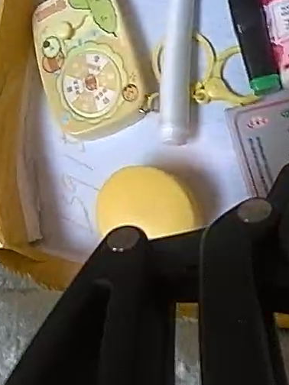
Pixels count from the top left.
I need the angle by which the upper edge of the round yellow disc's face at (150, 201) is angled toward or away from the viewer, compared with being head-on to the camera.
away by 4°
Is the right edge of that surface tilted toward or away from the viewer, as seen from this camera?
toward
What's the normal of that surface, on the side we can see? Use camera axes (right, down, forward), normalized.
[-0.21, -0.09, -0.97]
